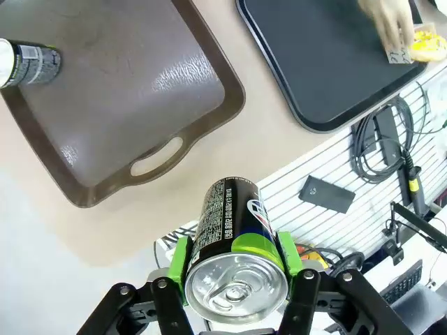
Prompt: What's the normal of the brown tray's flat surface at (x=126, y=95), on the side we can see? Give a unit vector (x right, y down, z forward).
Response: (0.15, 0.33, -0.93)

